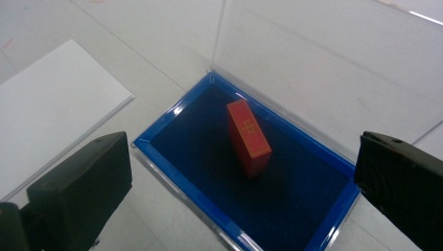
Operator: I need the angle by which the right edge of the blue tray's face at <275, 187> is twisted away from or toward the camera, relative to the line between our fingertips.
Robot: toward by 4°
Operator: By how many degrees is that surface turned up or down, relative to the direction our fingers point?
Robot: up by 44°
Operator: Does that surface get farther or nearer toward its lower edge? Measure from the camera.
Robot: nearer
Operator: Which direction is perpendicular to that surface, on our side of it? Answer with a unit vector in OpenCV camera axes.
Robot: (-0.06, -0.45, -0.89)
